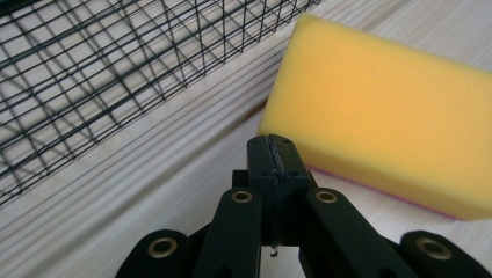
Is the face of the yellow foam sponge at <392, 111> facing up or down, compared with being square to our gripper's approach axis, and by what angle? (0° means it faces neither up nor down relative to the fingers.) up by 37 deg
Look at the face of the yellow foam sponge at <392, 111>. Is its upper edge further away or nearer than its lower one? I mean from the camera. further away
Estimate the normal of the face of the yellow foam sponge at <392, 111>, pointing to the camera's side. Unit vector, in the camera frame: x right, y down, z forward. x=0.04, y=-0.33, z=-0.94
